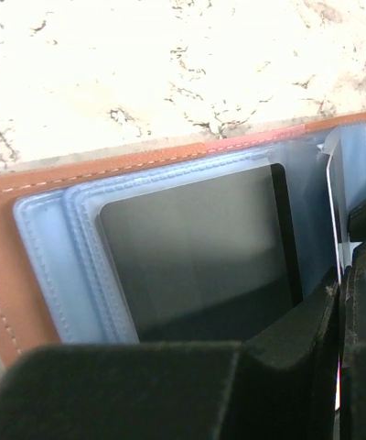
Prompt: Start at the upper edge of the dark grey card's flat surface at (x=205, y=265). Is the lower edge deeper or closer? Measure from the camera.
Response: Deeper.

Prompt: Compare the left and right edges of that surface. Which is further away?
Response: The right edge.

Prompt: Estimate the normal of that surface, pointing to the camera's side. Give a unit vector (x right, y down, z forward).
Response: [0.47, 0.16, -0.87]

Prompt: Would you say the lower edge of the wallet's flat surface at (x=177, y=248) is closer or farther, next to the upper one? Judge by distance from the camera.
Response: Farther.

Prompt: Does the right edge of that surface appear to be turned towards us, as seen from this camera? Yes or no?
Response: No.

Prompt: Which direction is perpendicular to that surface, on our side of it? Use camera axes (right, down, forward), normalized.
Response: [0.46, 0.14, -0.88]

